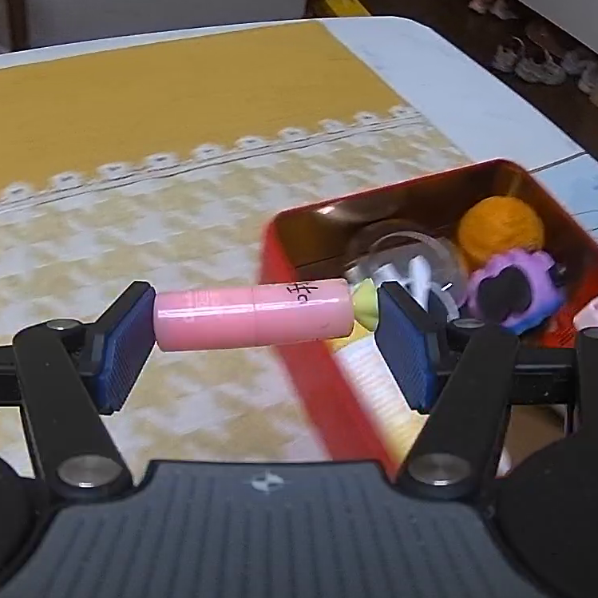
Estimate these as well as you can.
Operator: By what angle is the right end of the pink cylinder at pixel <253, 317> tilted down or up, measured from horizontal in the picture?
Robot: Up by 6 degrees
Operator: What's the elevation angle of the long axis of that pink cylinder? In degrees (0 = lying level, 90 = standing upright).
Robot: 5 degrees
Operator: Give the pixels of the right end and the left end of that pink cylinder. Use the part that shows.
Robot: <352, 306> and <154, 325>
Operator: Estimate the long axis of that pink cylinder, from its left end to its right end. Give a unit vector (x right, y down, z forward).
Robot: x=0.98, y=-0.10, z=0.15
